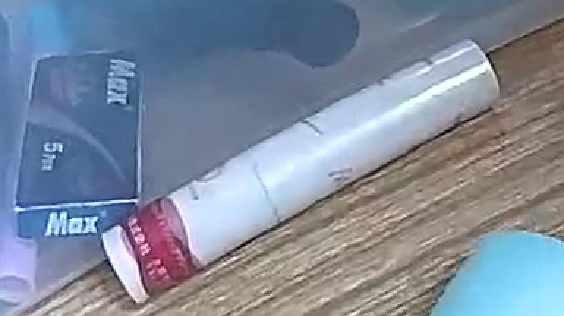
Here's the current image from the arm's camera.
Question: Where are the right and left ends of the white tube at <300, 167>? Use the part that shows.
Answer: <491, 64> and <115, 277>

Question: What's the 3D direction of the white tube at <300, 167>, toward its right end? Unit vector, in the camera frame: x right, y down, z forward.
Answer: [0.87, -0.47, 0.11]

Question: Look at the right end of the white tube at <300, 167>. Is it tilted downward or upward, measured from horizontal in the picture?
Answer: Up.

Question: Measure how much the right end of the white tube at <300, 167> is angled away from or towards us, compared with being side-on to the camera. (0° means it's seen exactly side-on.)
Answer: Away by 7°.

